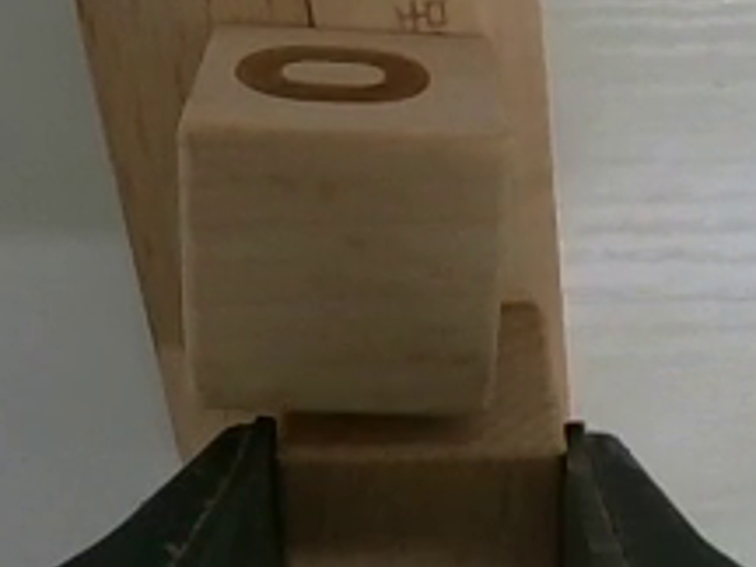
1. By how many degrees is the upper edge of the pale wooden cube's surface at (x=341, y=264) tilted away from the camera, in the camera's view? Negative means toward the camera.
-28
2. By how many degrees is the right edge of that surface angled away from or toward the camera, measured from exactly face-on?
Toward the camera by 3 degrees.
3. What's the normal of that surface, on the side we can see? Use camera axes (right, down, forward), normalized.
[-0.02, 0.48, -0.88]
